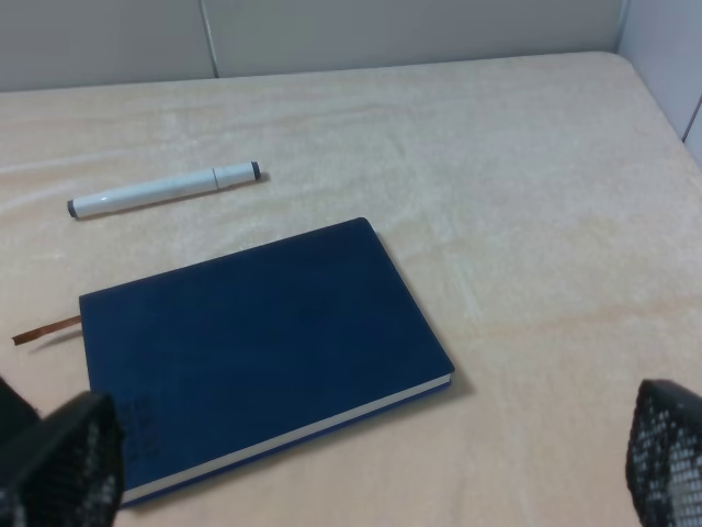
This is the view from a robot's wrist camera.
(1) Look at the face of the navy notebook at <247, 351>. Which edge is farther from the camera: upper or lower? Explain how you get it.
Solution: Normal (right, down, forward): [-0.03, -0.67, -0.74]
Result: Upper.
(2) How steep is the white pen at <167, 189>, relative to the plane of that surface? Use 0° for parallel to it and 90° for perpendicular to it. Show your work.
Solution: Ends: right <259, 169>; left <68, 210>
Axis, left to right (right, down, forward): [0.95, -0.24, 0.18]
Other normal: [-0.03, -0.67, -0.74]
Result: 0 degrees.
